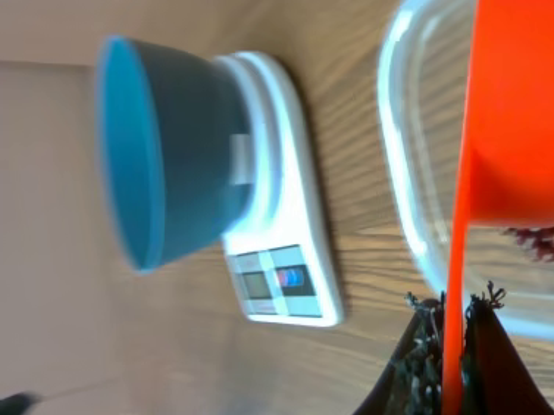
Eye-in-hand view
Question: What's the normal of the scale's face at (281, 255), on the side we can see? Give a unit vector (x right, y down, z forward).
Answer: (-0.87, 0.24, -0.43)

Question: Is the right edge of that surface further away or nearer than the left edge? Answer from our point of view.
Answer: Nearer

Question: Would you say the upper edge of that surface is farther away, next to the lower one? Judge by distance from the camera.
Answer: No

